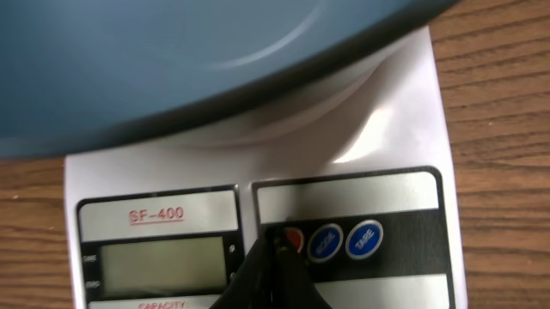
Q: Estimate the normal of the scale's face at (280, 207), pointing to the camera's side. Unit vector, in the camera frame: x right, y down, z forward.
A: [-0.10, -0.04, -0.99]
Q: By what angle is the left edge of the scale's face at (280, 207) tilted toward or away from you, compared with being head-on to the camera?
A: away from me by 5°
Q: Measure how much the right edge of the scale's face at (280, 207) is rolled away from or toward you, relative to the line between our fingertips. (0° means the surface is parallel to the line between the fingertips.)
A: toward me by 6°
